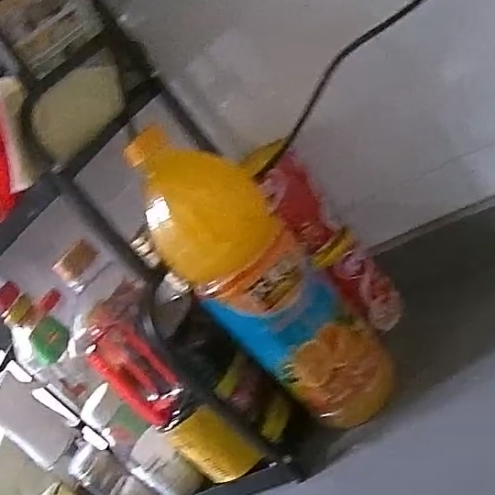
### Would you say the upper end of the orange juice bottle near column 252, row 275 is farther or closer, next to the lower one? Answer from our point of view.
Closer

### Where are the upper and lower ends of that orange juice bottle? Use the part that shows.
column 137, row 135 and column 374, row 413

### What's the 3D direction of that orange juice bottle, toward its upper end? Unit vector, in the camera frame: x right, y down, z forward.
[-0.64, -0.74, -0.23]

